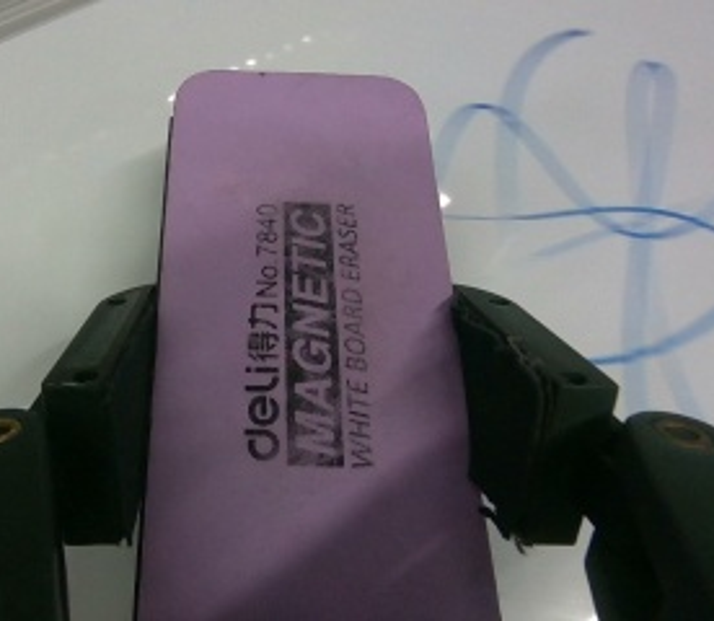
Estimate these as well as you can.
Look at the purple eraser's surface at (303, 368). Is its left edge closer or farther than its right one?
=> closer
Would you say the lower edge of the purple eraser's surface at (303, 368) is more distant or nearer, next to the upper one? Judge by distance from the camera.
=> nearer
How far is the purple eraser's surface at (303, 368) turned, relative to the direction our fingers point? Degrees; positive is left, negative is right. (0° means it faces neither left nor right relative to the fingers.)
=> -3
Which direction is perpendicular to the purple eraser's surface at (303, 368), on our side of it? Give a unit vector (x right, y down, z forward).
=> x=0.22, y=-0.36, z=-0.91
